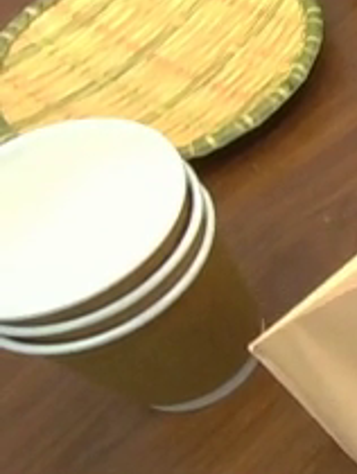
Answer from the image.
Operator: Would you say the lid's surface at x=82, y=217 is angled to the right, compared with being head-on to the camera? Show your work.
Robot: Normal (right, down, forward): x=-0.38, y=-0.53, z=-0.76
Result: no
